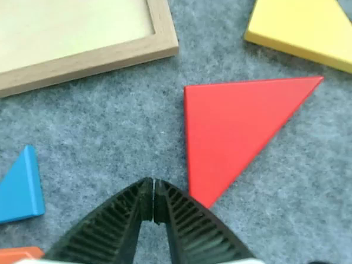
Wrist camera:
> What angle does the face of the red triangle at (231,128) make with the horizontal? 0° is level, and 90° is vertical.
3 degrees
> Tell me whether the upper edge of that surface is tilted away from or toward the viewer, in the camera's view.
away
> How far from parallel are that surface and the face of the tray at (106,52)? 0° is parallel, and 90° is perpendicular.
3 degrees
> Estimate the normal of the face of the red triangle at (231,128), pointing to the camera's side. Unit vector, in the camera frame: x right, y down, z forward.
[-0.06, -0.17, -0.98]
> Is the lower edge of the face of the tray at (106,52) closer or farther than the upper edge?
closer
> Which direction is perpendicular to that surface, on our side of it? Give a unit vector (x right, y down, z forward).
[-0.01, -0.18, -0.98]
